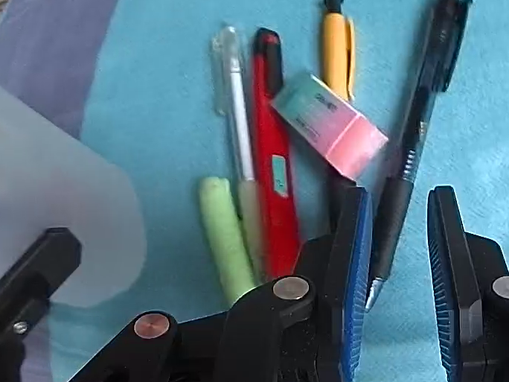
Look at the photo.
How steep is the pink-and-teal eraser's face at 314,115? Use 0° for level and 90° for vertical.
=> 16 deg
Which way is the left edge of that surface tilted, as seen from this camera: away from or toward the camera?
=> away
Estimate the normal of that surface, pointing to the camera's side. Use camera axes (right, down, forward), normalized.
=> x=-0.68, y=-0.25, z=-0.68
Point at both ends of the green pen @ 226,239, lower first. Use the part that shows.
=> 244,302 and 210,176
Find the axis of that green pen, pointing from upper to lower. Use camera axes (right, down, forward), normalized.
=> x=0.24, y=0.86, z=-0.45
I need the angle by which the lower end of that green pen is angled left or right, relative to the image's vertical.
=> 15 deg right
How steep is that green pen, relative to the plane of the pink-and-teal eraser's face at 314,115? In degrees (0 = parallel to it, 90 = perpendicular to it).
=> 4 deg
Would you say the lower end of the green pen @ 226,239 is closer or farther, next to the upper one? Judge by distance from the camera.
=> closer
